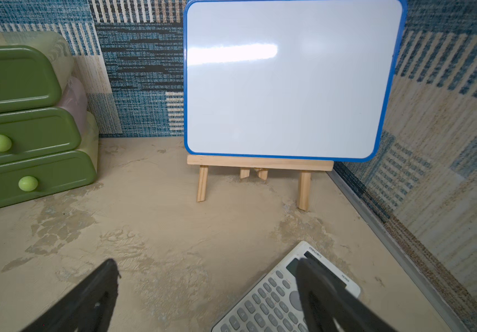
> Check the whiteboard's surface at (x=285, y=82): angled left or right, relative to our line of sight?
right
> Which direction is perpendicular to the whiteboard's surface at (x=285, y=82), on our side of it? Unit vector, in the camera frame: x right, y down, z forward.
[0.08, 0.25, -0.97]
